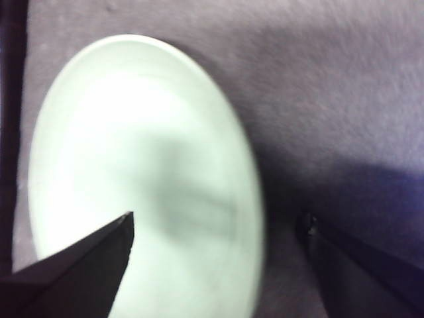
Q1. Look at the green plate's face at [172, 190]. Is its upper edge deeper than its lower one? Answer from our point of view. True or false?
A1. false

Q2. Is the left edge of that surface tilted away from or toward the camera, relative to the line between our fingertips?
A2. away

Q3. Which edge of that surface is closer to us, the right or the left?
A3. right

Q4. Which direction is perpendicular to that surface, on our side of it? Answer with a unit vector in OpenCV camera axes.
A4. x=-0.59, y=0.10, z=-0.80

